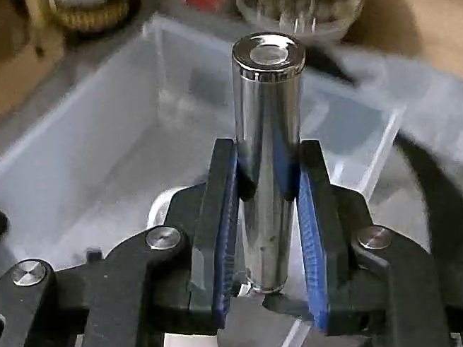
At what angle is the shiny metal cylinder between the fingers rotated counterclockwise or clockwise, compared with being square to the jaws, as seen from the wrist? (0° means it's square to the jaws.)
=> 0 degrees
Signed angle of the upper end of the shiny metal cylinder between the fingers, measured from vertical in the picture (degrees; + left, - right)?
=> -1
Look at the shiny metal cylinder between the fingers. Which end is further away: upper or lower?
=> lower
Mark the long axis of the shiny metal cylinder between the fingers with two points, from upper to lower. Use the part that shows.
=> (271, 32) and (265, 295)
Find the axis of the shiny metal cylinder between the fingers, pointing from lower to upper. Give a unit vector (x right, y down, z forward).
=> [-0.03, -0.75, -0.67]
